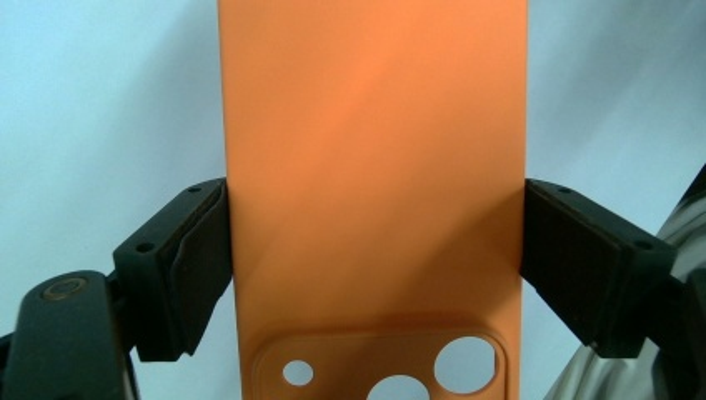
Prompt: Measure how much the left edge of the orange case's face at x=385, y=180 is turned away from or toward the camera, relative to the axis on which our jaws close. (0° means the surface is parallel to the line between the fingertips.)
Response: Toward the camera by 2 degrees.

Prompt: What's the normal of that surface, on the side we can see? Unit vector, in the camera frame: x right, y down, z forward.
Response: x=0.03, y=0.10, z=-0.99

